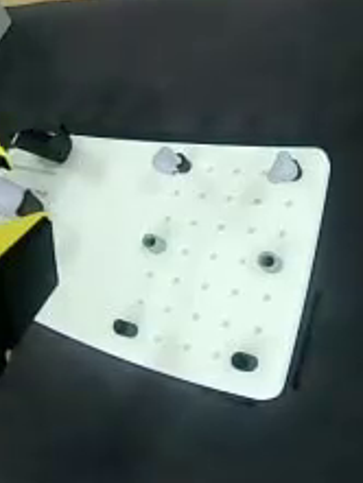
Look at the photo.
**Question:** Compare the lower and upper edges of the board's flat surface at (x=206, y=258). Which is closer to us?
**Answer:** The lower edge

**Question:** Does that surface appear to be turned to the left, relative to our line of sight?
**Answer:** Yes

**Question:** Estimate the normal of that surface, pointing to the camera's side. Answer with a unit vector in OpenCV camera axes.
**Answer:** [-0.44, -0.33, -0.84]

